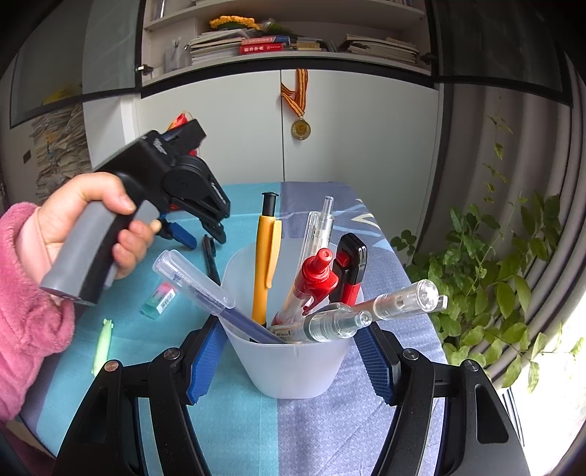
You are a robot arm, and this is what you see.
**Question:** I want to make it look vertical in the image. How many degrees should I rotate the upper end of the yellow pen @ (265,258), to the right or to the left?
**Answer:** turn it to the left by 7°

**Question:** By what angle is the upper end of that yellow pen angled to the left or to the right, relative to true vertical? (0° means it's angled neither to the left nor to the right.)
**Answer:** to the right by 13°

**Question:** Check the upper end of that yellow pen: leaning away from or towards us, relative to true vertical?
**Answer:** away from us

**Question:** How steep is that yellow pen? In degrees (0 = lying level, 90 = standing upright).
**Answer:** 69°

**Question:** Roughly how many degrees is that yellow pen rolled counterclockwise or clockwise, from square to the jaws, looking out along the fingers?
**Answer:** clockwise by 8°

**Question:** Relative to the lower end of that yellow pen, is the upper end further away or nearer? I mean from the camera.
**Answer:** nearer

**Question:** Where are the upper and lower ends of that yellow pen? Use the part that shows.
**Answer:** (274,192) and (258,324)

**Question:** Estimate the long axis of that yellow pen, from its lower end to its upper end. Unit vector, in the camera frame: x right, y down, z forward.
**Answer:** x=0.14, y=-0.96, z=-0.22

